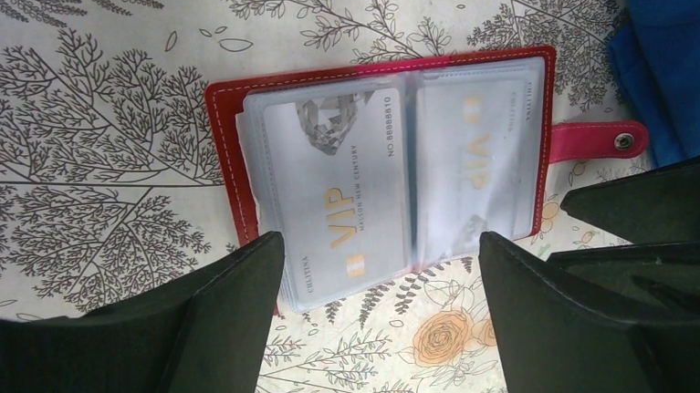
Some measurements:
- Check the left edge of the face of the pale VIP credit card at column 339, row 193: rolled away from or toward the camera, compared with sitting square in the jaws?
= Toward.
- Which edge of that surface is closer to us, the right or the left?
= Left.
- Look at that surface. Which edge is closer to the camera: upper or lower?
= Upper.
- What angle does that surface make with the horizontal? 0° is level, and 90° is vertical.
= 6°.
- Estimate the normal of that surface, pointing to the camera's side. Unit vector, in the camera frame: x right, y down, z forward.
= x=0.38, y=0.36, z=-0.85
